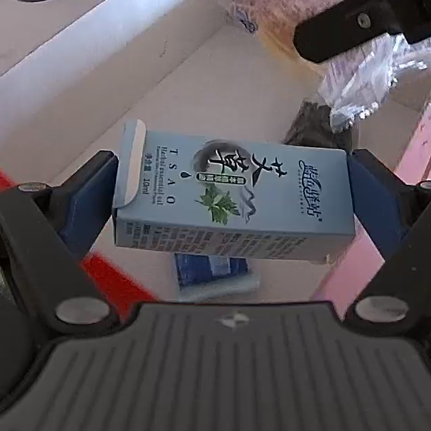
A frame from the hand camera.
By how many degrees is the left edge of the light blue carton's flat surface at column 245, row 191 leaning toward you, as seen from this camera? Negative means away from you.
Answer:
8
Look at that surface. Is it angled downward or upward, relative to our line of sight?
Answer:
Up
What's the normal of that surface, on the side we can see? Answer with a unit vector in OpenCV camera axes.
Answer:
(0.07, -0.40, -0.91)
